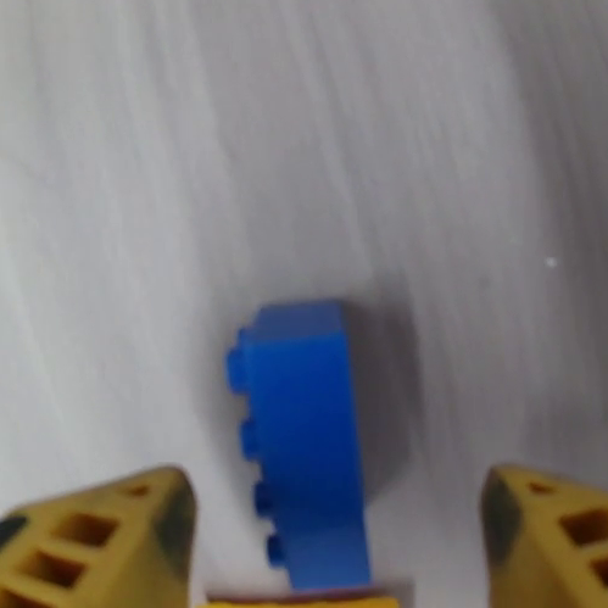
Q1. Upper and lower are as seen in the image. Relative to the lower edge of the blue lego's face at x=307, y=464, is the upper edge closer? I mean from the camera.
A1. Yep

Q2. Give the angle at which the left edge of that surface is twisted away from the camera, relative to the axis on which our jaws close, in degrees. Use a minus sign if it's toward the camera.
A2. -5

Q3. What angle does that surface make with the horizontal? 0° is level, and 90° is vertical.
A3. 1 degree

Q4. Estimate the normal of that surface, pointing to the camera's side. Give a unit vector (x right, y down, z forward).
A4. x=0.00, y=0.22, z=-0.98

